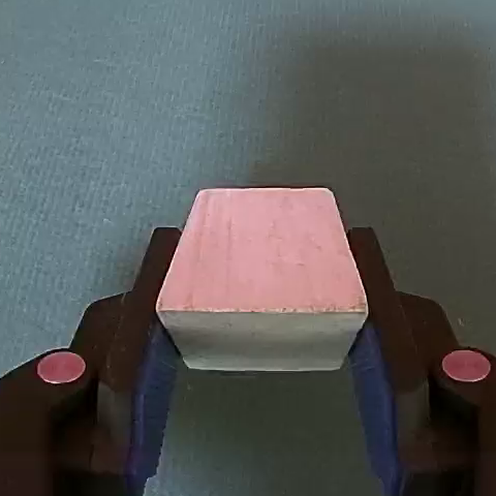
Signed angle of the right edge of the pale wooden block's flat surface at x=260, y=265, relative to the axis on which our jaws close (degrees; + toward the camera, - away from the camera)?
1
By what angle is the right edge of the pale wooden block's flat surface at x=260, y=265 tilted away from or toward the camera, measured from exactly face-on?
Toward the camera by 1°.
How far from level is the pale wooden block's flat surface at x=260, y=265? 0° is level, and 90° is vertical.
33°.
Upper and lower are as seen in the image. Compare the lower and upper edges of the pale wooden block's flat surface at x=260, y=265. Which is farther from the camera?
The upper edge.
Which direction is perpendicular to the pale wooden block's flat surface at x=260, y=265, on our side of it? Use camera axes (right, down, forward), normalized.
[-0.02, -0.87, -0.50]
